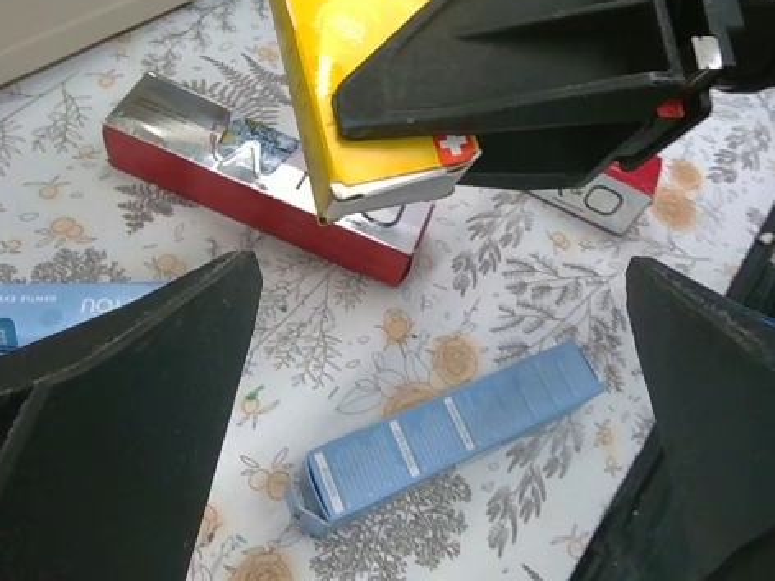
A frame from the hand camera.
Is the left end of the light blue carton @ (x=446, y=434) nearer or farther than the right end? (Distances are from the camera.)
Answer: Nearer.
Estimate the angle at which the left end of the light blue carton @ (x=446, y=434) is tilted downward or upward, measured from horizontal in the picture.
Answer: Downward by 25°.
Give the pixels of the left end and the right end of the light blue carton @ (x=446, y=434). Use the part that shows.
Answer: (x=289, y=506) and (x=592, y=365)
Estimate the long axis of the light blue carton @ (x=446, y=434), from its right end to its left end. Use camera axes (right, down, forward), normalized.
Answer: [-0.89, 0.29, -0.34]
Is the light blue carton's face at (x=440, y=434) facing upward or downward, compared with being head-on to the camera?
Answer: Upward.
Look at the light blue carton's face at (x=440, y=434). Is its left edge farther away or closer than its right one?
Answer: Closer.
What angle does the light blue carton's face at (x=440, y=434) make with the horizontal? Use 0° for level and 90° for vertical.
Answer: 0°.
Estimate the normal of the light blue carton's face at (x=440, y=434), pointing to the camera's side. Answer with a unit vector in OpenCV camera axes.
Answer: [0.20, -0.43, -0.88]
